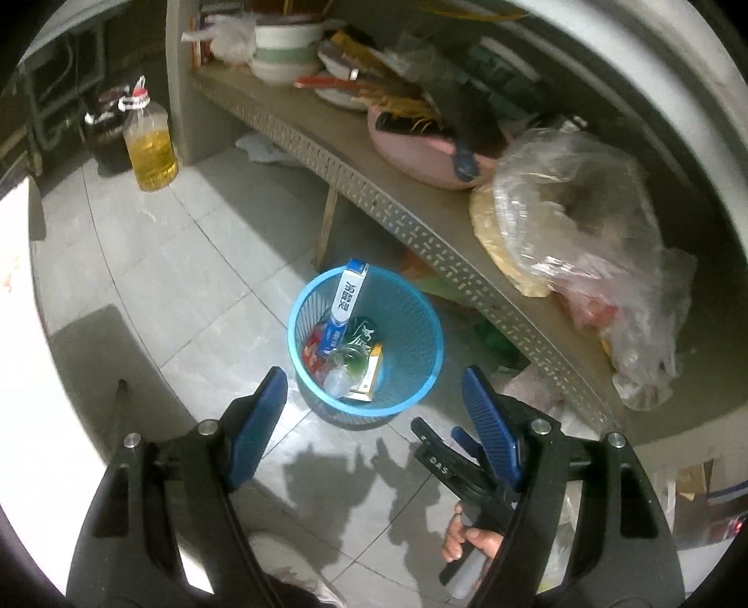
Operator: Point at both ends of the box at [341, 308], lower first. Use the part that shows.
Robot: [325, 356] and [358, 260]
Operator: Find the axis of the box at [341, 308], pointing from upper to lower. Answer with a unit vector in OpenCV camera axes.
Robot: x=-0.33, y=0.76, z=0.56
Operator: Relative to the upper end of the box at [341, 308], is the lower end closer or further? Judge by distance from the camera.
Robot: further
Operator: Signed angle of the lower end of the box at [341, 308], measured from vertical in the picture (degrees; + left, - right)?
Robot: 19
